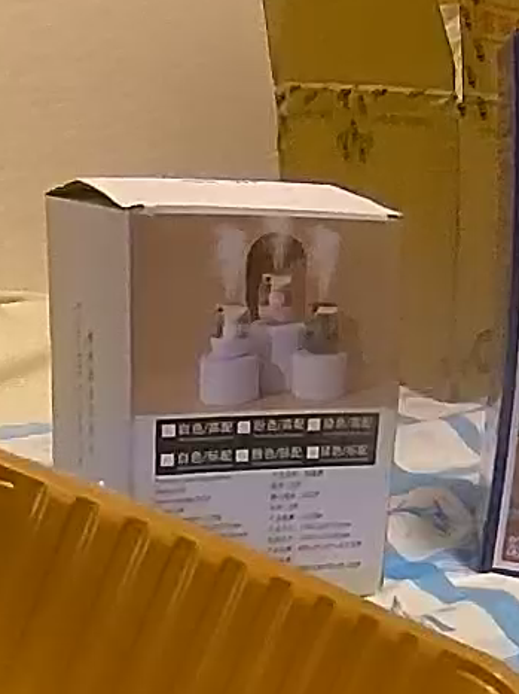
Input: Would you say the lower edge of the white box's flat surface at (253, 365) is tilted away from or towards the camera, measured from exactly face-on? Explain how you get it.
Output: Normal (right, down, forward): x=0.41, y=0.17, z=-0.90
Result: Away.
